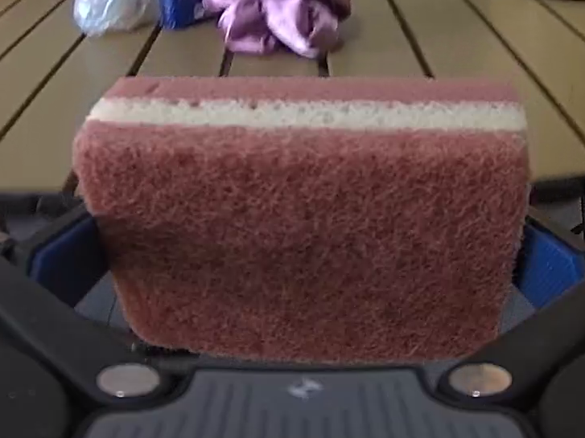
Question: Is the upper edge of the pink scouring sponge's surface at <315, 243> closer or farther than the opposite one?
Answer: Closer.

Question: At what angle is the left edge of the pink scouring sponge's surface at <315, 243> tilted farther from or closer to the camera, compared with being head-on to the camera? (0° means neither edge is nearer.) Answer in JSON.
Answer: {"direction": "farther", "degrees": 7}

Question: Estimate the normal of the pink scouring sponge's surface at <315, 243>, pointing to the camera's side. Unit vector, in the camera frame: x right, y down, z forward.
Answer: x=-0.13, y=0.56, z=-0.82

